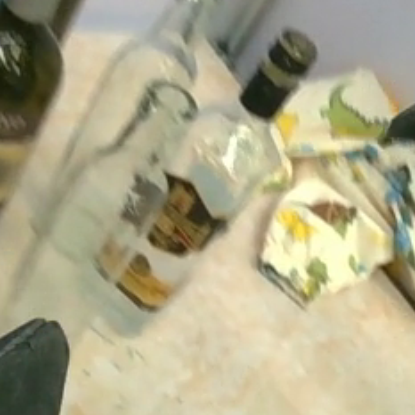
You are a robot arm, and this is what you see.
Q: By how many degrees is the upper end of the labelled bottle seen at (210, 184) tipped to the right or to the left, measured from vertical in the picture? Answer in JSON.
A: {"direction": "right", "degrees": 32}
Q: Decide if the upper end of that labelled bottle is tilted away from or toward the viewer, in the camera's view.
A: toward
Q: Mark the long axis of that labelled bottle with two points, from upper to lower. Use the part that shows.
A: (303, 34) and (118, 334)
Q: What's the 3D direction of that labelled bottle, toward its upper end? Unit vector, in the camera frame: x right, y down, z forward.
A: [0.46, -0.73, -0.50]
